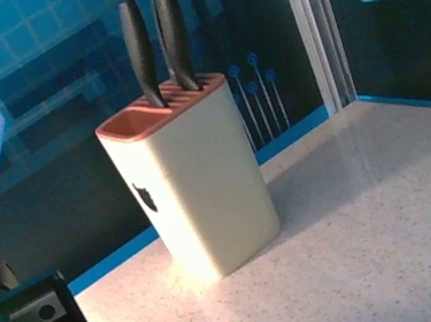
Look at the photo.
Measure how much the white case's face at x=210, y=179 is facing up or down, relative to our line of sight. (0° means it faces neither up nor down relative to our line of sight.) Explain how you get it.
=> Normal (right, down, forward): [0.53, 0.16, -0.83]
Result: 13° down.
